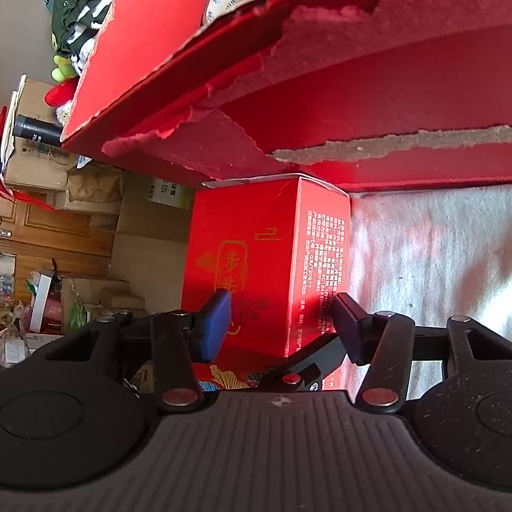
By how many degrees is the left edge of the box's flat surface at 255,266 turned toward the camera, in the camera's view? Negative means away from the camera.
-41
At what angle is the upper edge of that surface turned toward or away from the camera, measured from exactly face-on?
away by 7°
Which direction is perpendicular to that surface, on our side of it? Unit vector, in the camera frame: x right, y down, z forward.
(-0.65, -0.12, -0.75)
